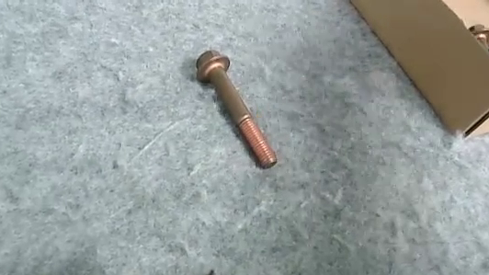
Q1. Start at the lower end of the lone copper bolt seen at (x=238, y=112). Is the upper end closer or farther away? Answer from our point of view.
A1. farther away

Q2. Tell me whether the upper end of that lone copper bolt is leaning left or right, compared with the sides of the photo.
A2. left

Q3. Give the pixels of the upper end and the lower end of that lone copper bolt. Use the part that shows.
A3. (x=203, y=53) and (x=271, y=166)

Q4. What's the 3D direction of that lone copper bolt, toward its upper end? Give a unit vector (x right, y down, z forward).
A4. x=-0.46, y=-0.76, z=0.45

